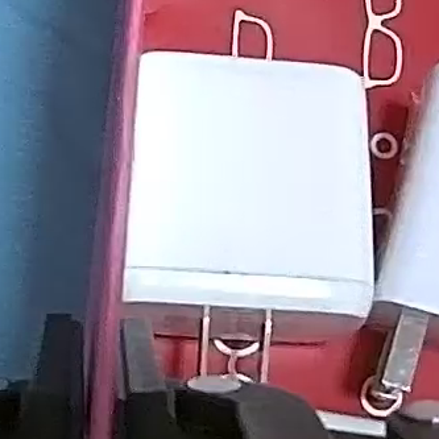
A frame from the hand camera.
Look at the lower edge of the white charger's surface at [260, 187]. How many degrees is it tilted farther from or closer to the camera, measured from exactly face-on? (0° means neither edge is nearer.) 22° closer
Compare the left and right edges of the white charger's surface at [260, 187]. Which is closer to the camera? left
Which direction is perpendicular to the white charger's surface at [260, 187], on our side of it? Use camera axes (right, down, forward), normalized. (0.24, -0.34, -0.91)
